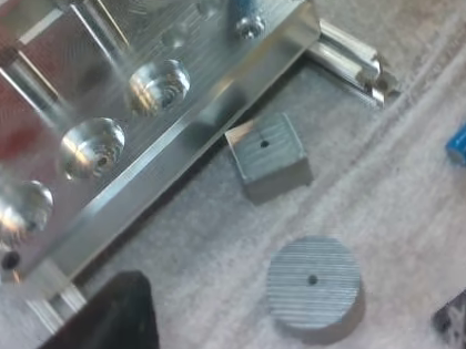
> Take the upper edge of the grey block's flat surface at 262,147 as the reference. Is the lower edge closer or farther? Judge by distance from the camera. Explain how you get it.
Normal (right, down, forward): x=-0.29, y=-0.46, z=-0.84
Result: closer
